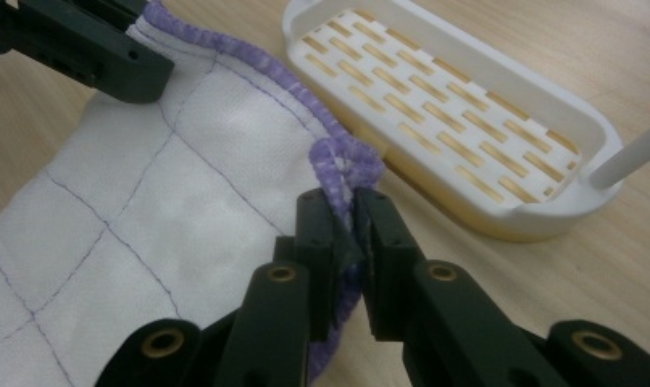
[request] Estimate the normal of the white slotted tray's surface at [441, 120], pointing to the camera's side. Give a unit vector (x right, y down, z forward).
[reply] (0.02, -0.48, -0.88)
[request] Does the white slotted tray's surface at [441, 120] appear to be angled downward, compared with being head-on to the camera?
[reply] no
